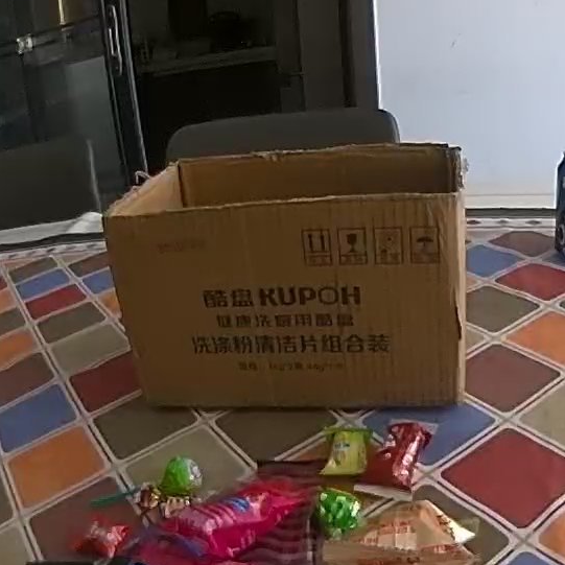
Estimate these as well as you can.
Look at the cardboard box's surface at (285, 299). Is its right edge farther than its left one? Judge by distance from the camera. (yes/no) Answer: No
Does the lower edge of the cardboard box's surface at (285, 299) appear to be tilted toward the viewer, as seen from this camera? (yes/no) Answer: No
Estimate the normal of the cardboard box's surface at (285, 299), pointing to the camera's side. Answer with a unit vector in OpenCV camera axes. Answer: (-0.23, 0.43, -0.87)
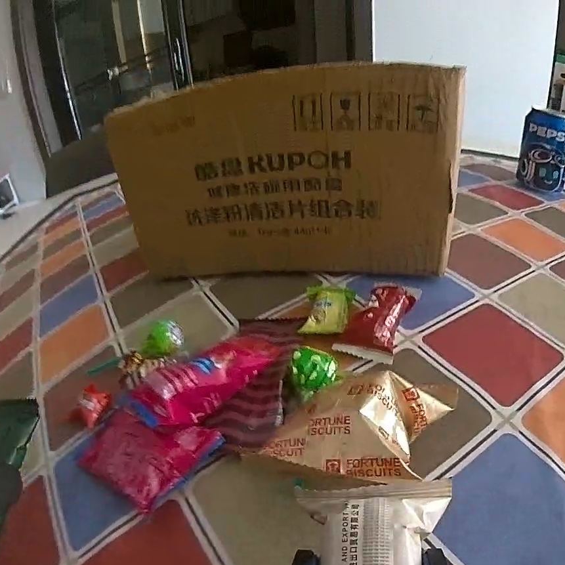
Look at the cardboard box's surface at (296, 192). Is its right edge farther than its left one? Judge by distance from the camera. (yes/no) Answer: No
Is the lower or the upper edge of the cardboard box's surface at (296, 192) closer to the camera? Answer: Upper
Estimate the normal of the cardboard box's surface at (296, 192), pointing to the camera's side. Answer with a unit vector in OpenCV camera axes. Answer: (-0.26, 0.58, -0.78)
